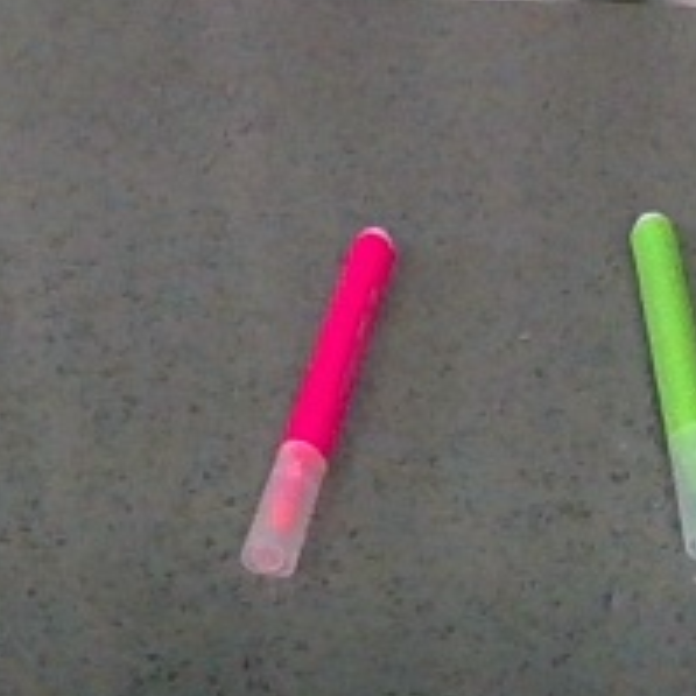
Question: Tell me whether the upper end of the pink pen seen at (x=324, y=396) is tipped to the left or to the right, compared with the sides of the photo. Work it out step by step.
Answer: Ends: upper (x=380, y=229); lower (x=264, y=575)
Result: to the right

